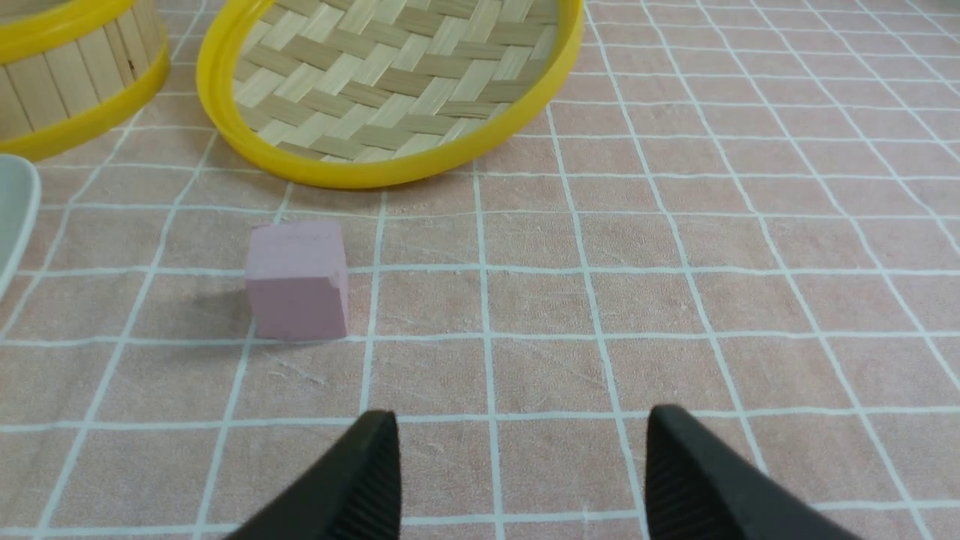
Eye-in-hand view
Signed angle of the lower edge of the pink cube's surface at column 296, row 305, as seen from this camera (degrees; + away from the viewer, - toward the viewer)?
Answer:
45
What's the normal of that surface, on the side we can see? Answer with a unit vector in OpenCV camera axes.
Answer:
(0.09, 0.67, -0.74)
